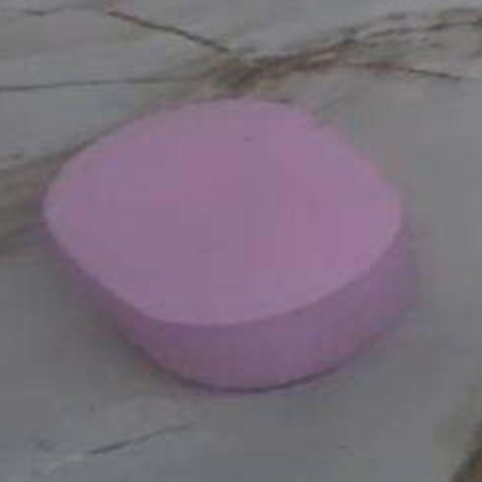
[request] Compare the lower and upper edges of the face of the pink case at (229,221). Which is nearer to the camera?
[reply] lower
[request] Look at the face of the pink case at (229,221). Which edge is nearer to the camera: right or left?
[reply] right
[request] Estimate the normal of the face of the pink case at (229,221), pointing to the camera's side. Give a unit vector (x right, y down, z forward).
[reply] x=-0.24, y=-0.65, z=-0.72
